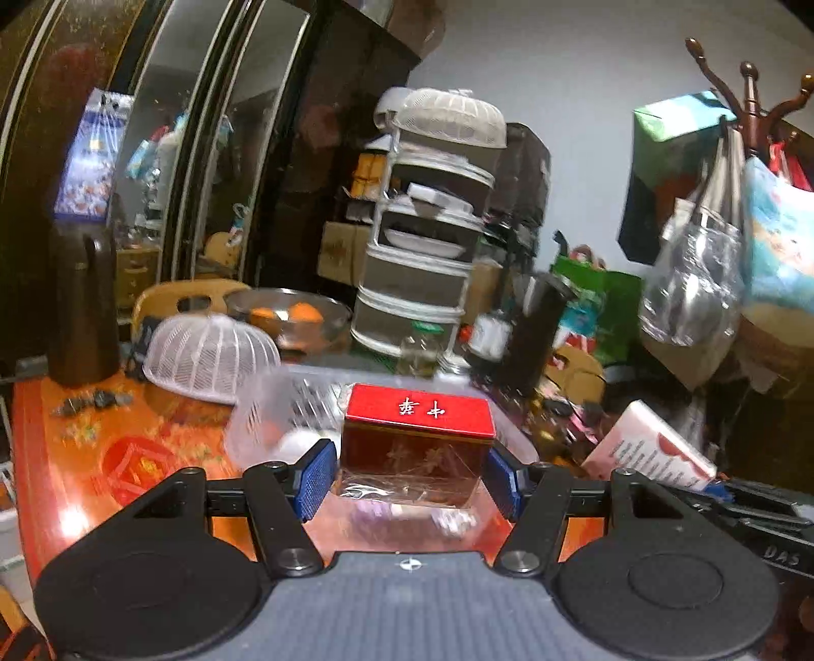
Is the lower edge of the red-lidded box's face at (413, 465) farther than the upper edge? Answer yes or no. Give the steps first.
Normal (right, down, forward): x=-0.03, y=0.40, z=-0.91
Result: yes

